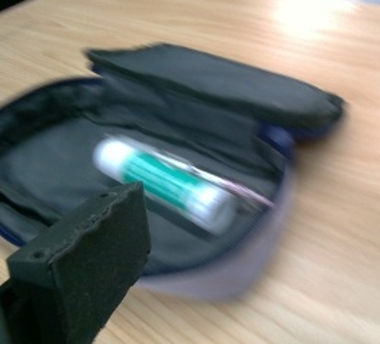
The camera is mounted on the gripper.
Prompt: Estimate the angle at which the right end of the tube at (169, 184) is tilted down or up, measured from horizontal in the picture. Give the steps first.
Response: Ends: right (233, 219); left (97, 145)
Result: down by 28 degrees

